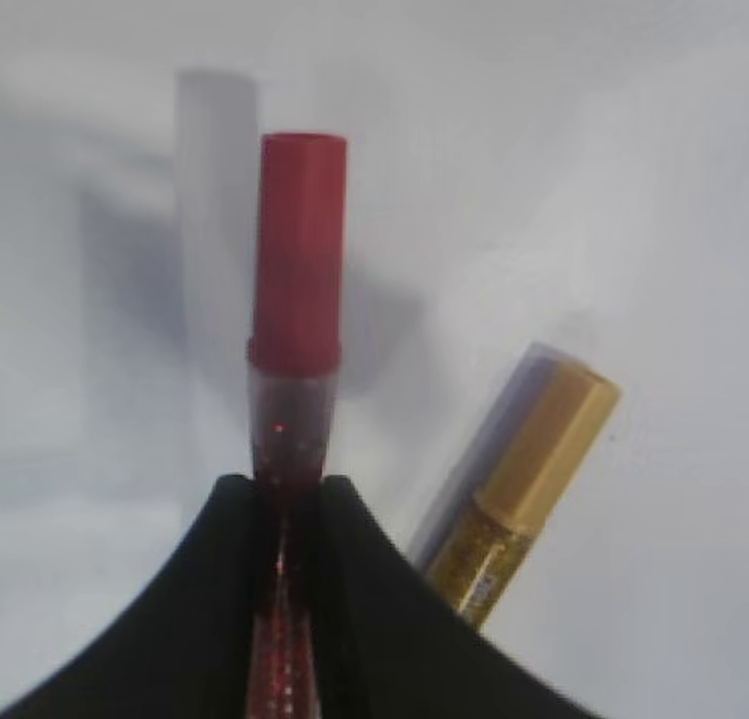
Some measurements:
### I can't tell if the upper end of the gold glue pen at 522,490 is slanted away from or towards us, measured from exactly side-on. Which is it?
Towards.

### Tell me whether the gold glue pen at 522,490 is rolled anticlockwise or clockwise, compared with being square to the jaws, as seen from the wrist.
Clockwise.

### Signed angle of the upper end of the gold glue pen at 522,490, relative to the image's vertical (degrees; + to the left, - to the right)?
-32

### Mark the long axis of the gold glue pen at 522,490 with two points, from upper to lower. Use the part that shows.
596,372 and 449,608

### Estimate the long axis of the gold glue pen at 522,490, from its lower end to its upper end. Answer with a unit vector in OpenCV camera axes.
x=0.45, y=-0.86, z=-0.24

